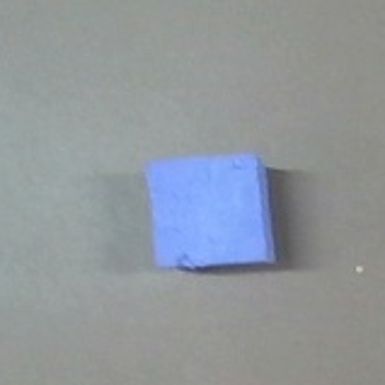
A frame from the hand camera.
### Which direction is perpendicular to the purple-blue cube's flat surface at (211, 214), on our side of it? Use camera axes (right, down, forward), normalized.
[-0.10, -0.05, -0.99]

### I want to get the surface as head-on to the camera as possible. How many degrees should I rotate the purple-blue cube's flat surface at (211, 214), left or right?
Turn it 5° right.

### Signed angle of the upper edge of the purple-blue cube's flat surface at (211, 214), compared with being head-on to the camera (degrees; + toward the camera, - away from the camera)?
-2

